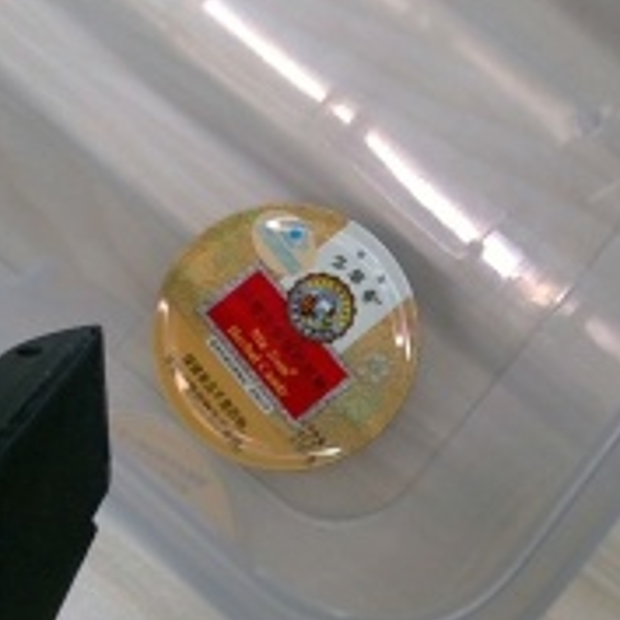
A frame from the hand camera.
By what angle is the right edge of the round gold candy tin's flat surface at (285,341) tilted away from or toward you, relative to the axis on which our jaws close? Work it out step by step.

Normal (right, down, forward): x=0.00, y=-0.08, z=-1.00
Line between the fingertips: x=1.00, y=0.01, z=0.01
Result: 0 deg

